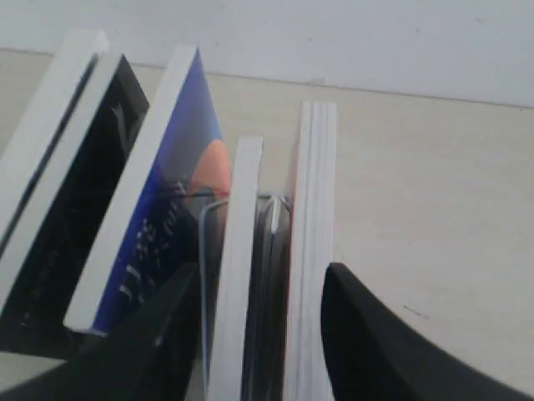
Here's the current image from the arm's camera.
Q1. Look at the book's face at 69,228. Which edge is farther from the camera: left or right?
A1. The right edge.

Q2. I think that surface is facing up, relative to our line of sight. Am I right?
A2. No.

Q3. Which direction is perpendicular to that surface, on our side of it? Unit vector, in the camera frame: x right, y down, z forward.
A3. x=0.98, y=0.15, z=-0.15

